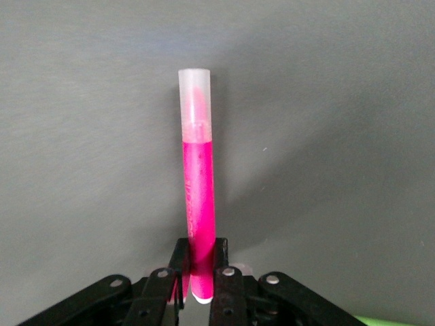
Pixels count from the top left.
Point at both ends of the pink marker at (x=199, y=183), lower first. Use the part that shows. (x=203, y=303) and (x=196, y=69)
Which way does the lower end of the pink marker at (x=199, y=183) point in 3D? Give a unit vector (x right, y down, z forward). (0.02, 0.98, 0.21)
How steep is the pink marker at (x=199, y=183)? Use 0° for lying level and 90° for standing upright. 3 degrees
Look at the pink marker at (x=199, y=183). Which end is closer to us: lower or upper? Upper
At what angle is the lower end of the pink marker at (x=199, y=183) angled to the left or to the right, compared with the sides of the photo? 2 degrees right
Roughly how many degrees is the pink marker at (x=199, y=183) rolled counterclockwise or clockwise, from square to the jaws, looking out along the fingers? 0 degrees
